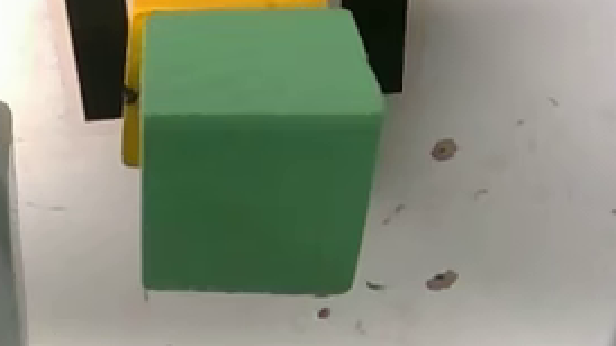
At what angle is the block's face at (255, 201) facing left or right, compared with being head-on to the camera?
5 degrees right
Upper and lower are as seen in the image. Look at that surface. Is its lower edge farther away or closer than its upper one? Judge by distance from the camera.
farther away
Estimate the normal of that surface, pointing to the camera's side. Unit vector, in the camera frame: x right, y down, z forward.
x=0.12, y=0.54, z=-0.84
